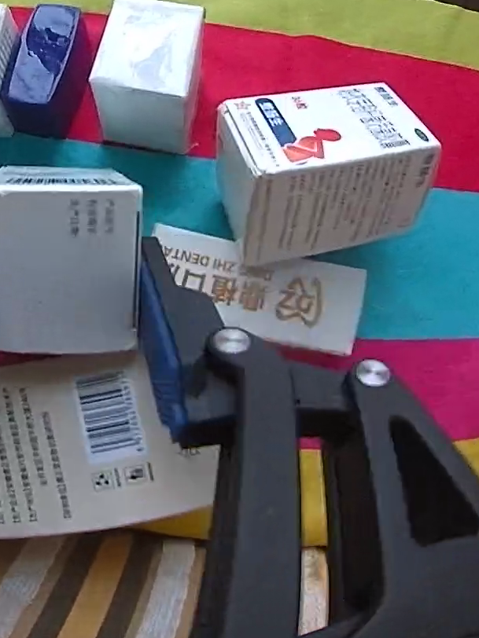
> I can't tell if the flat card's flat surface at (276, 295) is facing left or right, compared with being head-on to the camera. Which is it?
Right.
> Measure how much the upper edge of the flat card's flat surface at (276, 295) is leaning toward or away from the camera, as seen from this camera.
8 degrees away from the camera.
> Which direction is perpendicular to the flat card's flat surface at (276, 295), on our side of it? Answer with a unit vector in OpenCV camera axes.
[0.18, -0.08, -0.98]
